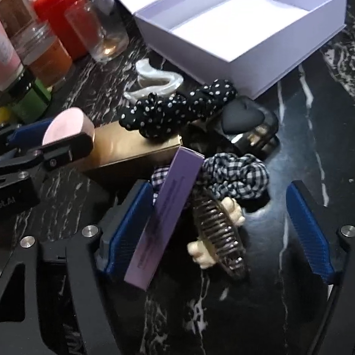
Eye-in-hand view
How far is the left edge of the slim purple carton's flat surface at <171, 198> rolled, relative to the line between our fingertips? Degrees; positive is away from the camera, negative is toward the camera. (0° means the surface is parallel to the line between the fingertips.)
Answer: -6
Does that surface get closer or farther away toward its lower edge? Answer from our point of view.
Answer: Farther away
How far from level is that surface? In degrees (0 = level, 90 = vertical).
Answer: 35°
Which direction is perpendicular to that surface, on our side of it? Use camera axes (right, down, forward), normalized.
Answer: [-0.08, 0.12, -0.99]
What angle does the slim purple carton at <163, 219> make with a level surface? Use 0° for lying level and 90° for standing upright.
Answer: 20°
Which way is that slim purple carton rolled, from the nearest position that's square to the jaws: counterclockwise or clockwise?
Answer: Clockwise
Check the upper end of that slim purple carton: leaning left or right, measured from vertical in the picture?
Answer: Right
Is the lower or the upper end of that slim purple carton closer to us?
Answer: The upper end
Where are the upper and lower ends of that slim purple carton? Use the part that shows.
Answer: <191, 150> and <136, 286>
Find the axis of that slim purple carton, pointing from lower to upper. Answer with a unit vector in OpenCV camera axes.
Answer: [0.39, -0.92, -0.11]
